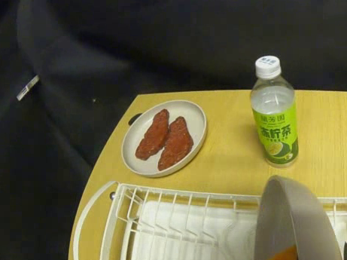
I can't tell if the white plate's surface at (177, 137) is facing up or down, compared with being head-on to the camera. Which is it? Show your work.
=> Normal (right, down, forward): x=-0.40, y=-0.62, z=-0.67
Result: Up
